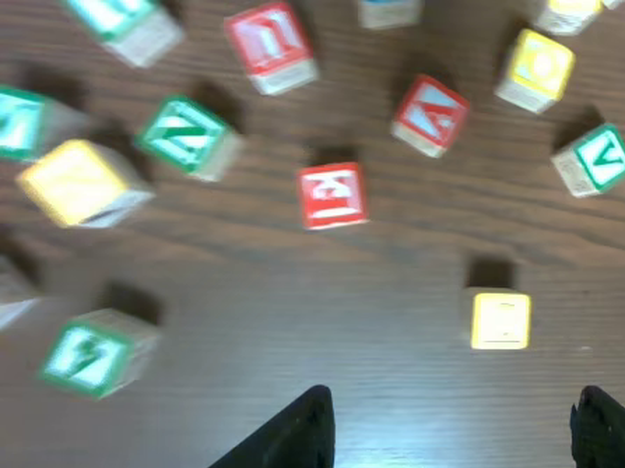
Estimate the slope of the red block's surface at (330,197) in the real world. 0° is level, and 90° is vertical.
1°
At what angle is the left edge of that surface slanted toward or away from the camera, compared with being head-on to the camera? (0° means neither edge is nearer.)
6° away
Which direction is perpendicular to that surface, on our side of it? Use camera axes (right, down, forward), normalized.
[-0.13, 0.00, -0.99]
